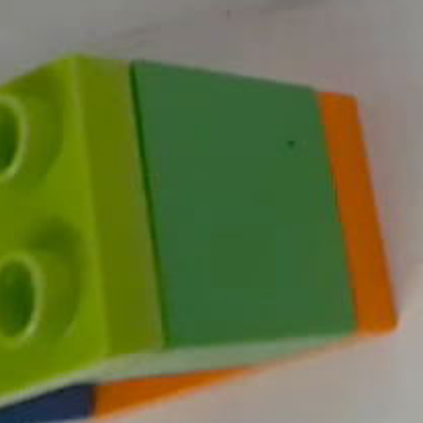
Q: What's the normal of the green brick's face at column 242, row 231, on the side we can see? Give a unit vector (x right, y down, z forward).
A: (0.83, -0.21, -0.51)
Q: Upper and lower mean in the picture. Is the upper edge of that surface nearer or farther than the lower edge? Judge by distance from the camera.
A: farther
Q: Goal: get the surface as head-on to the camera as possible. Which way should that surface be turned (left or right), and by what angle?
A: turn it left by 59 deg
